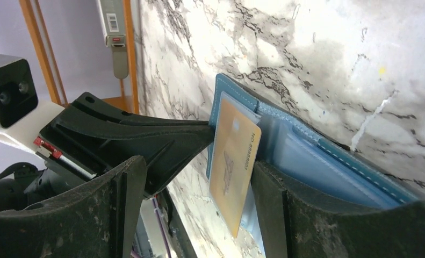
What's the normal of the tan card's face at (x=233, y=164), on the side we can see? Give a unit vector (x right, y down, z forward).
(-0.92, 0.07, -0.38)
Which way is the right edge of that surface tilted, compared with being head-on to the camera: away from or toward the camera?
toward
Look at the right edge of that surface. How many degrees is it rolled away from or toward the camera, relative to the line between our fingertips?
69° toward
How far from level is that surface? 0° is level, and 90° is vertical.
8°
